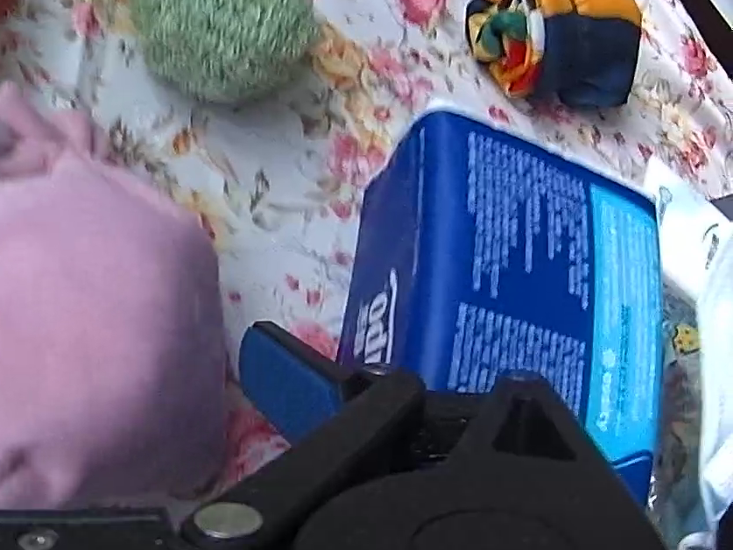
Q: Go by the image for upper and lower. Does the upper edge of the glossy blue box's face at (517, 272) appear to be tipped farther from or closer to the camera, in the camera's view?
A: Farther.
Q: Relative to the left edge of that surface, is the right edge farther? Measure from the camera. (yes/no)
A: Yes.
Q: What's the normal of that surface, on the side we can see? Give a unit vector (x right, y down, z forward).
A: x=0.39, y=-0.32, z=-0.86
